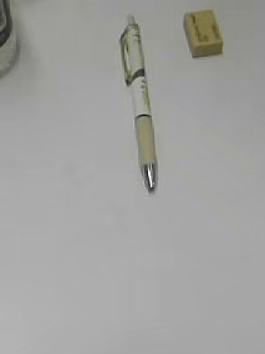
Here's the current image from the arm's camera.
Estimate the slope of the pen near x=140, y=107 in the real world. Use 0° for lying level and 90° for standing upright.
1 deg.

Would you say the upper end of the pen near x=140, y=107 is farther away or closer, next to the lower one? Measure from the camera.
Farther away.

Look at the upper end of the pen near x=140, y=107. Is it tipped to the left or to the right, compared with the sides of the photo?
Left.

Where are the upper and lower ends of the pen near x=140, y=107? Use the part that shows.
x=127, y=16 and x=153, y=191

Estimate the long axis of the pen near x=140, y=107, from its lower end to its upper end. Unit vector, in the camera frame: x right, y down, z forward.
x=-0.12, y=-0.81, z=0.57

